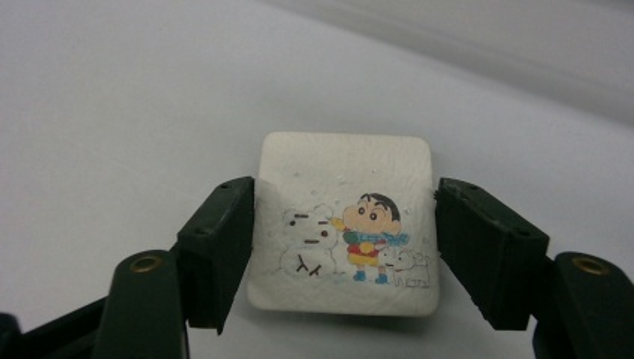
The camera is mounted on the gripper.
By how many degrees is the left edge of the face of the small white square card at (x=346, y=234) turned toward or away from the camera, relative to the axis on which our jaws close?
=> Away by 3 degrees
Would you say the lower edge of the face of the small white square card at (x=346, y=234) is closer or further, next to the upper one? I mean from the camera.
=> Closer
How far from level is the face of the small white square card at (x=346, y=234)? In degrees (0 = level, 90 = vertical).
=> 1 degree
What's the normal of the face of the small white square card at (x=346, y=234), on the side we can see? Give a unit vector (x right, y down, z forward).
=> (-0.05, -0.32, -0.95)
